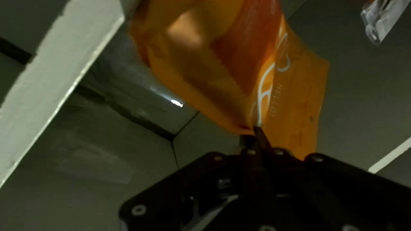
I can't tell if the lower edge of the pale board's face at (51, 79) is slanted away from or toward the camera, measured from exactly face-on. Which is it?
away from the camera
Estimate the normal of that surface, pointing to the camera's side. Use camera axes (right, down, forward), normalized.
[0.33, 0.61, -0.72]
